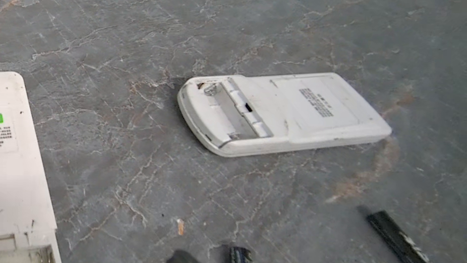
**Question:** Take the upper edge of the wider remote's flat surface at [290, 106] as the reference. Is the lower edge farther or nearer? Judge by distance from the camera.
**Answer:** nearer

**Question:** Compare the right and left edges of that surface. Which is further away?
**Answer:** right

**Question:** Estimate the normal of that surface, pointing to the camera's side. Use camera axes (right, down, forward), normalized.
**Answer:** (0.54, -0.55, -0.64)

